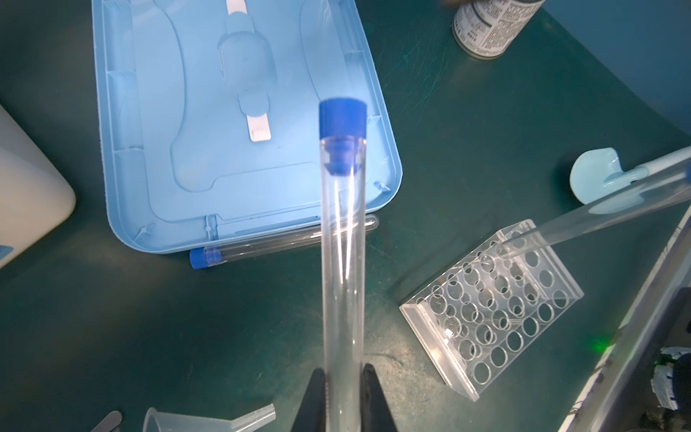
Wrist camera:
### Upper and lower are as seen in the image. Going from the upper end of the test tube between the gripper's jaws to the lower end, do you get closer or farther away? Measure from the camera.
Farther away.

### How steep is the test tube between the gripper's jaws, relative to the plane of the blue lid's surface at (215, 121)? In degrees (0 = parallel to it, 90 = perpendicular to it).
21 degrees.

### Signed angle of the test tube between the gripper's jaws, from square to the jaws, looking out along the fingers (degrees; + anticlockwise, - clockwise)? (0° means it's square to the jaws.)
0

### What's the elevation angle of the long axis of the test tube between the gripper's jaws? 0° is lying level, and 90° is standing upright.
20 degrees.

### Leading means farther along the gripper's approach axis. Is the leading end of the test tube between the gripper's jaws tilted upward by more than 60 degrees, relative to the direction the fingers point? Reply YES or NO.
YES

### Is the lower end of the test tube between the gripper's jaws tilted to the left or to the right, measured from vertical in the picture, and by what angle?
0 degrees.

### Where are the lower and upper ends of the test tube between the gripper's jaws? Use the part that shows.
(342, 431) and (340, 98)

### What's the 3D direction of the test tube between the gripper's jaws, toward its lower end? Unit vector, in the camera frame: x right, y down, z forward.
[0.01, 1.00, 0.07]

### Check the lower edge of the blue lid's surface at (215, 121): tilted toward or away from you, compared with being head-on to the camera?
Toward.

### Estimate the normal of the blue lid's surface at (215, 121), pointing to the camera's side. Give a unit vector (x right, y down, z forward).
[0.16, -0.29, -0.94]

